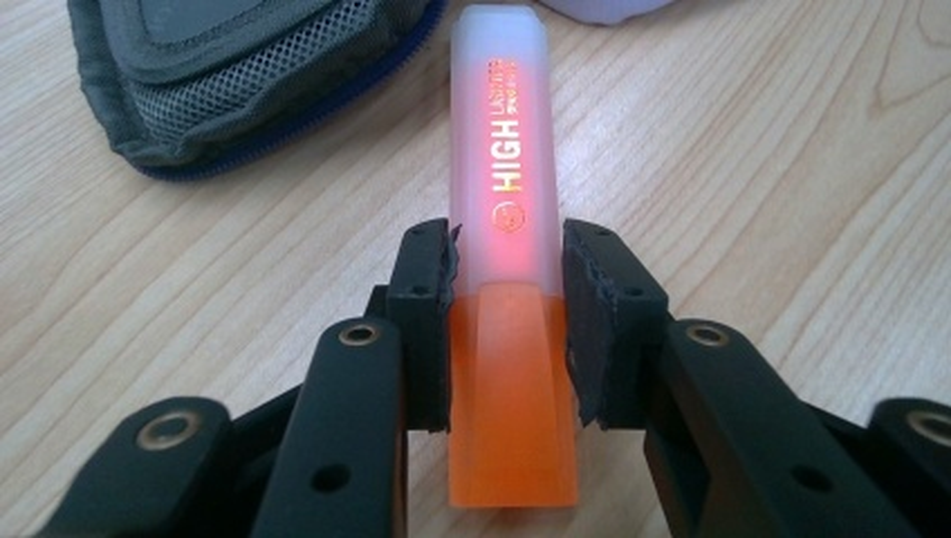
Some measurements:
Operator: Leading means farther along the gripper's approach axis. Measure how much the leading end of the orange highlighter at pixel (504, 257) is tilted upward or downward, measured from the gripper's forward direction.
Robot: 53 degrees upward
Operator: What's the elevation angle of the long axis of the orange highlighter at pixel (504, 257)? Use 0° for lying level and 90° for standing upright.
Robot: 1 degree
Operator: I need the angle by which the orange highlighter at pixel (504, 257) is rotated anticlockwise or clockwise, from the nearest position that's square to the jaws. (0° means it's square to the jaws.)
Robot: 2 degrees anticlockwise
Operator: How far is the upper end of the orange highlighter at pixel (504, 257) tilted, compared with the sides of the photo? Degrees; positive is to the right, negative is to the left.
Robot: -3
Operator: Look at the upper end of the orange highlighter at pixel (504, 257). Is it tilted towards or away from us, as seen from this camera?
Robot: away from us
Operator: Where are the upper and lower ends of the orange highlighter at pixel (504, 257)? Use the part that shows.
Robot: (490, 4) and (517, 506)
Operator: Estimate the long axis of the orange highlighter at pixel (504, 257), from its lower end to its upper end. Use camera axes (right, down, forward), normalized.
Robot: x=-0.03, y=-0.94, z=0.33
